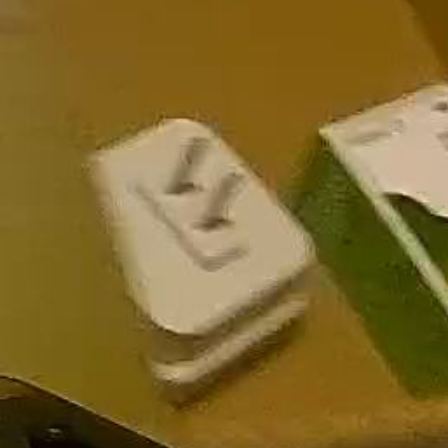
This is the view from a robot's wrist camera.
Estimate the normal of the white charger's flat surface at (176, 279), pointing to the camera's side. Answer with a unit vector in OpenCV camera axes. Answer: (0.40, -0.54, -0.74)
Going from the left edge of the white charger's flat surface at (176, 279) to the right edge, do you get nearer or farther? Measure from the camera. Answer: farther
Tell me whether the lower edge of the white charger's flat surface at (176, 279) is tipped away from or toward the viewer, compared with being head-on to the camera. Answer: toward
